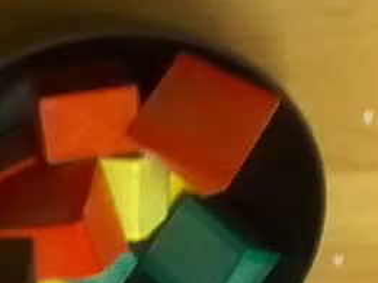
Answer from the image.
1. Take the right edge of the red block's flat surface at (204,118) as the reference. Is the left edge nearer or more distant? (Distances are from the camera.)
More distant
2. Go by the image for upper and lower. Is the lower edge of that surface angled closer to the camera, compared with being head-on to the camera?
Yes
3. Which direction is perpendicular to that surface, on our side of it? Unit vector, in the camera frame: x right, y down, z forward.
(-0.25, -0.40, -0.88)
